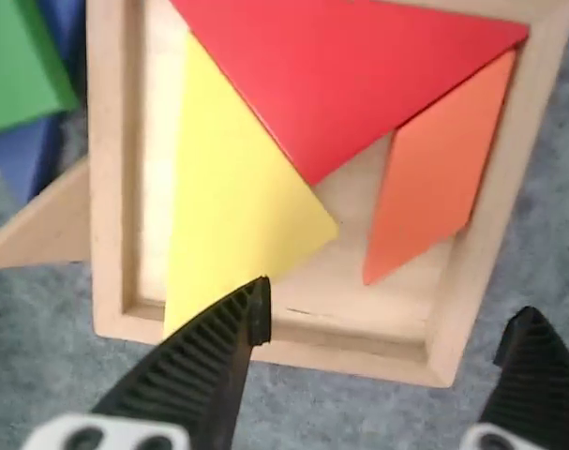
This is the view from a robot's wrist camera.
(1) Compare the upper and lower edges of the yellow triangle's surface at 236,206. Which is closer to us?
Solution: upper
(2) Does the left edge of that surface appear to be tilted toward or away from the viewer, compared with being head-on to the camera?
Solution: away
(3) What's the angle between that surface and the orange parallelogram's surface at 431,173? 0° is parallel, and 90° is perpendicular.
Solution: 1 deg
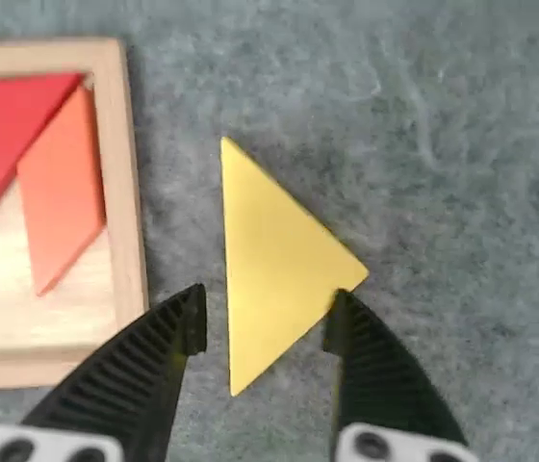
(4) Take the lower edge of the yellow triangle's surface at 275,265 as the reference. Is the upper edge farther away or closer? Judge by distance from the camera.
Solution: closer
